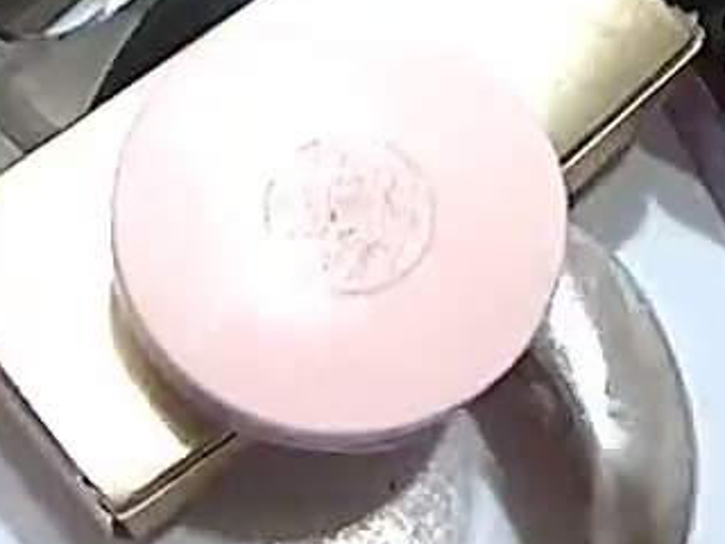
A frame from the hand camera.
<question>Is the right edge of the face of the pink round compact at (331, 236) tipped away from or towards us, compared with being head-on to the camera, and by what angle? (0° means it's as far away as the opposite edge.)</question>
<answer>8° away from us</answer>
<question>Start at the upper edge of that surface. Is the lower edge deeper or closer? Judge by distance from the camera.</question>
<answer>closer</answer>
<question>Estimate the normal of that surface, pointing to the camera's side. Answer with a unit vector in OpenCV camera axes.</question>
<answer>[0.16, -0.20, -0.97]</answer>
